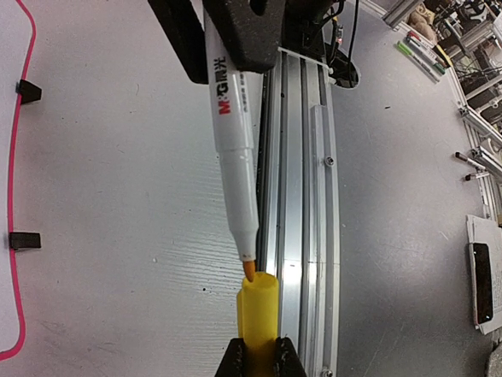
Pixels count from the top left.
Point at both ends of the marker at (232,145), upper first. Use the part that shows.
(215,10) and (253,280)

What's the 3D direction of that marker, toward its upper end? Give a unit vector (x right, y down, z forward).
x=-0.14, y=-0.98, z=-0.14

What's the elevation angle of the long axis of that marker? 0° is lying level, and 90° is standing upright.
23°

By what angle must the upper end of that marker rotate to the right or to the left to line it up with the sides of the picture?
turn it 8° right

